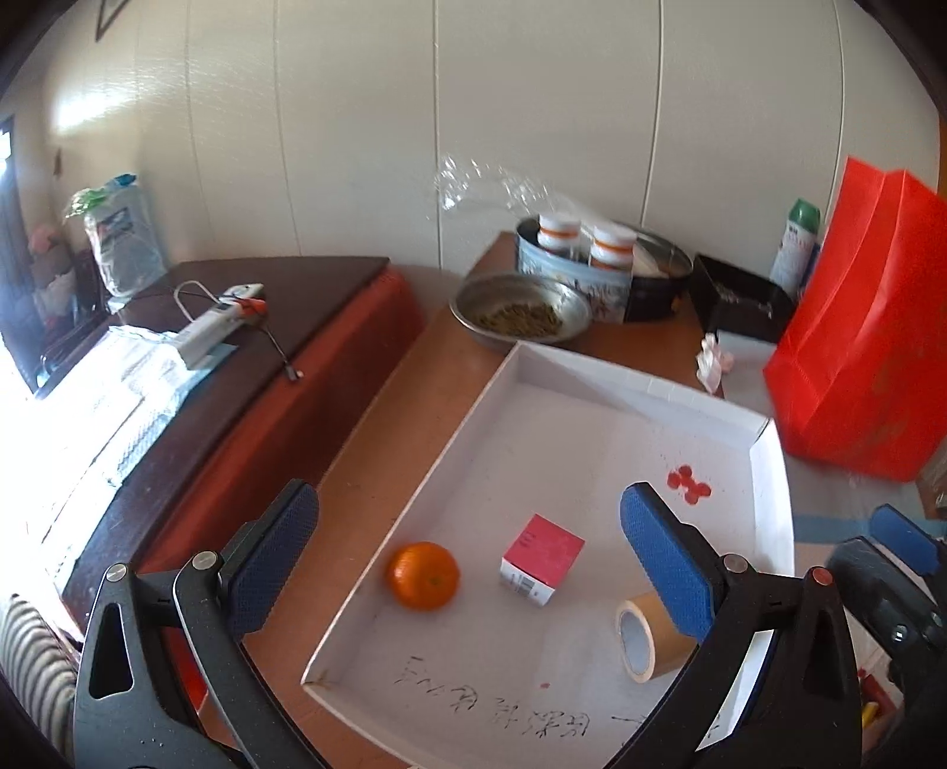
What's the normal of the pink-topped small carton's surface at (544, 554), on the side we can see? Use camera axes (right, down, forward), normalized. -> x=0.01, y=-0.71, z=-0.71
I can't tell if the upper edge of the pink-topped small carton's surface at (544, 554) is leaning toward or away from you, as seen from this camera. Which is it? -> Away
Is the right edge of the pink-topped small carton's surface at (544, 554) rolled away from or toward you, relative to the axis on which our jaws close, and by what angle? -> 1 deg toward
